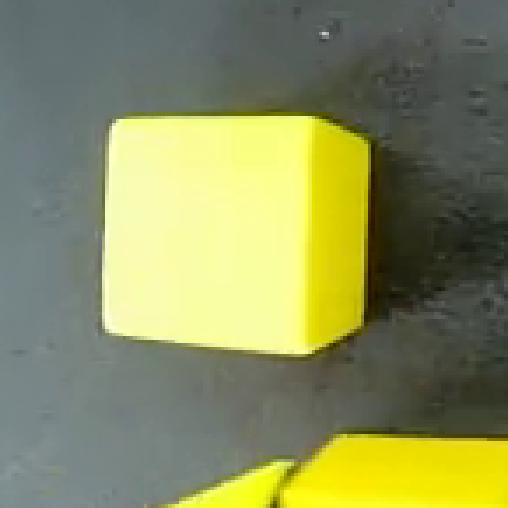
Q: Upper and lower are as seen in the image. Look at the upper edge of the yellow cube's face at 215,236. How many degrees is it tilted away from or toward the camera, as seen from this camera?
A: toward by 1°
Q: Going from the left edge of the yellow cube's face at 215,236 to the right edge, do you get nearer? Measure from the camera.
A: yes
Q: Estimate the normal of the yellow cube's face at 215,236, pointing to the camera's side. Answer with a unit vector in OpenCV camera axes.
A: x=-0.38, y=0.04, z=-0.92
